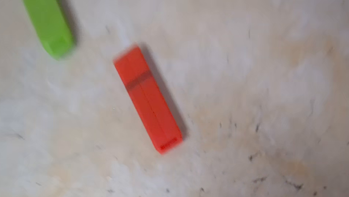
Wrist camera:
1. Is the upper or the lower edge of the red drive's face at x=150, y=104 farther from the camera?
The upper edge
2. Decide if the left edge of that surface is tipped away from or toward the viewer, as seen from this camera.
Away from the viewer
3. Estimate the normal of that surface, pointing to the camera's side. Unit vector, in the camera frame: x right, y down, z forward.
[-0.21, -0.30, -0.93]
